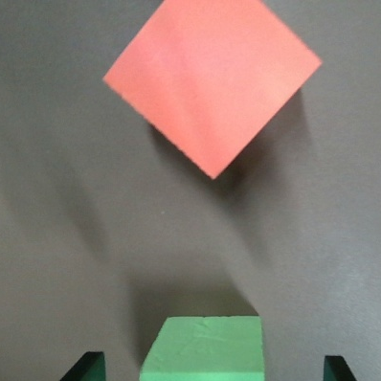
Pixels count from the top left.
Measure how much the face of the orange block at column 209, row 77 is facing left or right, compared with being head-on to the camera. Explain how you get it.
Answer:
Normal (right, down, forward): (-0.15, 0.14, -0.98)
Result: left by 6 degrees
